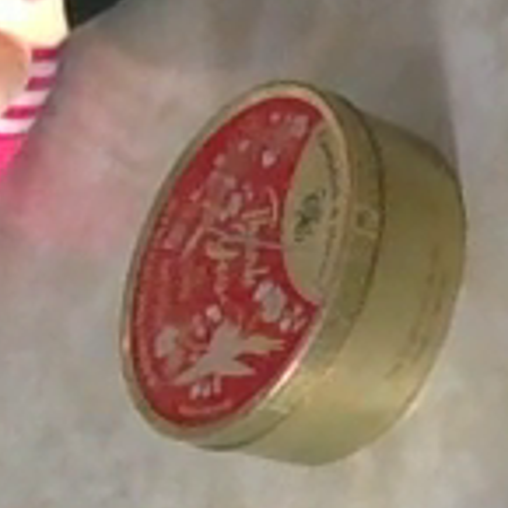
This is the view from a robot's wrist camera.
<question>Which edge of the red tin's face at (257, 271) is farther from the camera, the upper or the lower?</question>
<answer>Upper.</answer>
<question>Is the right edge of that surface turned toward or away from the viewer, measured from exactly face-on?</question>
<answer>Toward.</answer>
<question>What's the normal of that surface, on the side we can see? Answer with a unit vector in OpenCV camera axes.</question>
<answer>x=-0.79, y=-0.29, z=-0.54</answer>
